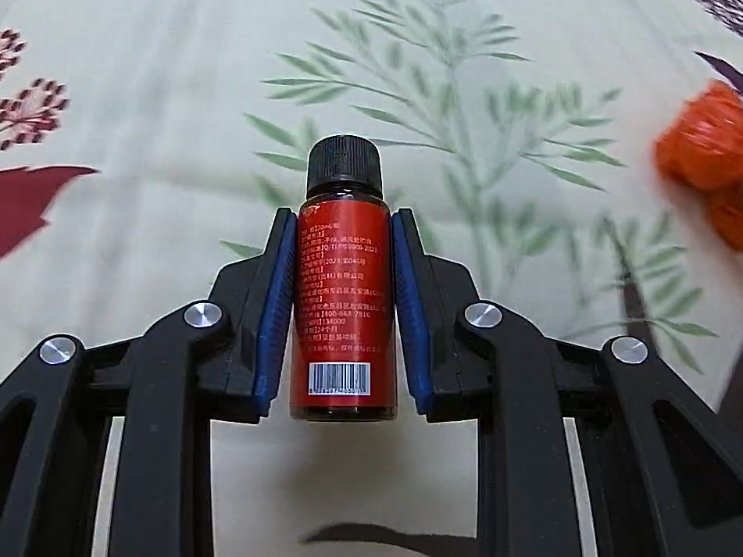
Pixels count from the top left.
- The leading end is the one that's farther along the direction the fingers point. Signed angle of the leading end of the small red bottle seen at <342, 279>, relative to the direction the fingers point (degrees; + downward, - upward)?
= -36
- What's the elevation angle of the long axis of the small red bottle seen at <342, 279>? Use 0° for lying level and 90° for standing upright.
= 5°
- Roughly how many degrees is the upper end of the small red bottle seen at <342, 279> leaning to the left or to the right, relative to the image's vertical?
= 1° to the right
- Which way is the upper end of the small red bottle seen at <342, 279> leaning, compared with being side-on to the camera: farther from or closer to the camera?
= Farther from the camera
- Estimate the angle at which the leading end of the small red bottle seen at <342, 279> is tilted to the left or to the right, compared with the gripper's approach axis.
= 1° to the right
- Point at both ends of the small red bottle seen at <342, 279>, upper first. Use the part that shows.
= <344, 136> and <339, 421>
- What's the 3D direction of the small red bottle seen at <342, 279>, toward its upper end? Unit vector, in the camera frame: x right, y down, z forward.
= x=-0.01, y=-0.95, z=0.32
